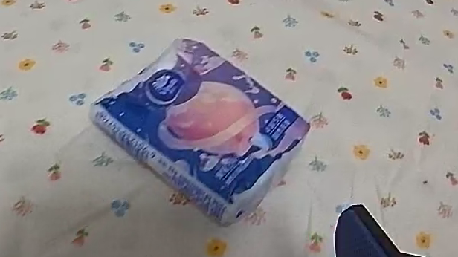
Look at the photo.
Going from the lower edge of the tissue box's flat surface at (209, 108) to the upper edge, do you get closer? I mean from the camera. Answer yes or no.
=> No
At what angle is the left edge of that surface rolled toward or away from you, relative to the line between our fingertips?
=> Toward by 1°
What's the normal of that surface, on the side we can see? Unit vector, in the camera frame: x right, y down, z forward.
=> x=0.17, y=-0.55, z=-0.81
